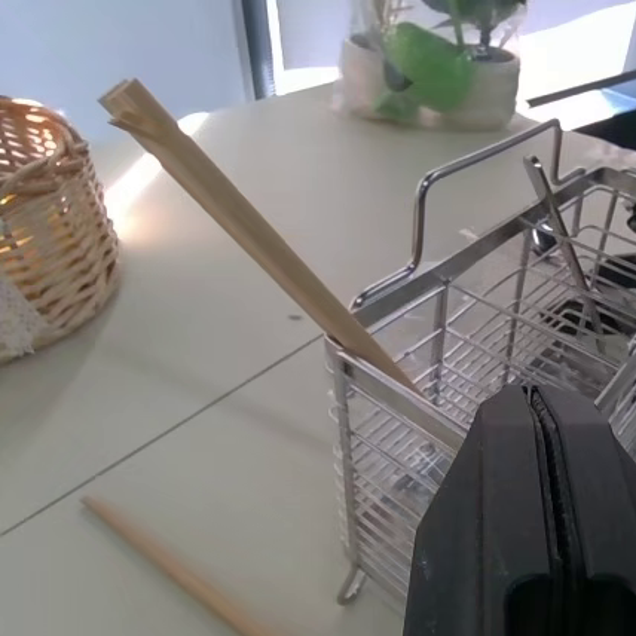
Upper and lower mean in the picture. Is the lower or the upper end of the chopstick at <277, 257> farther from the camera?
lower

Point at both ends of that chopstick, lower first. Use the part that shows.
<410, 395> and <114, 87>

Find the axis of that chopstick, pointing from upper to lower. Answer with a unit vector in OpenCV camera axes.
[0.64, 0.66, 0.39]

